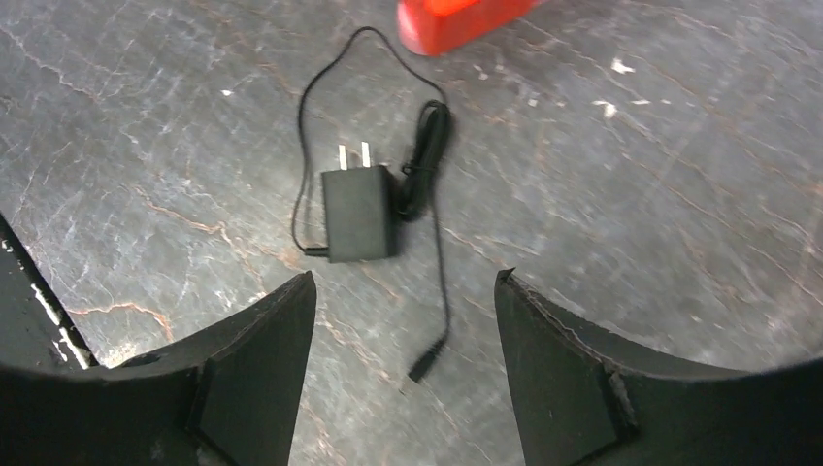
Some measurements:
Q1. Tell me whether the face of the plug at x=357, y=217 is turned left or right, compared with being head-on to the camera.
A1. Left.

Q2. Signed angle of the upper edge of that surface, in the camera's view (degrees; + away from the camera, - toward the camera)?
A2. 4

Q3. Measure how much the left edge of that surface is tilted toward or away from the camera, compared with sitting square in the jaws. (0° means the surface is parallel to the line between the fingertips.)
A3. Away from the camera by 7°.

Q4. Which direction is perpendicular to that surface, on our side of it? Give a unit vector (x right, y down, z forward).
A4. x=-0.12, y=-0.03, z=-0.99

